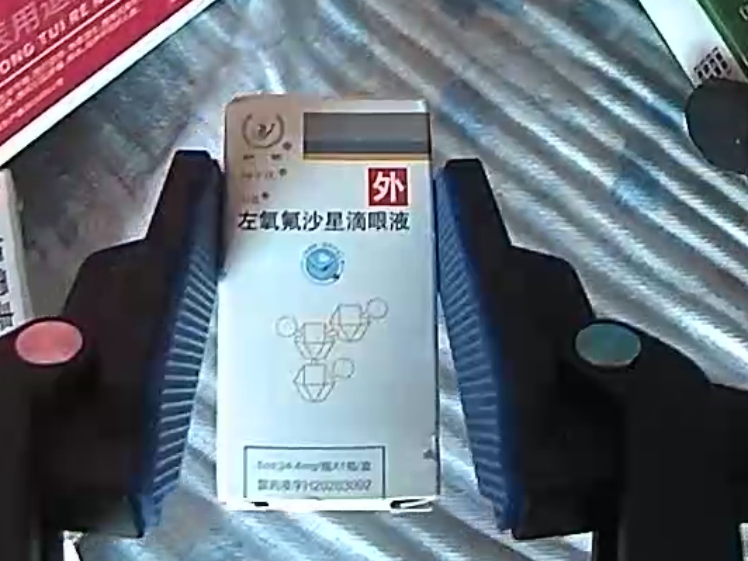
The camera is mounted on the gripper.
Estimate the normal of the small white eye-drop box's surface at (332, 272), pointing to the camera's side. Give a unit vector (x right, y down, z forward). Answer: (0.02, -0.15, -0.99)
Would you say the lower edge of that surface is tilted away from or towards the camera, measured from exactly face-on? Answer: towards
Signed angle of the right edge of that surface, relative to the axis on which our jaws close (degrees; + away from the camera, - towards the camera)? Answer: -3
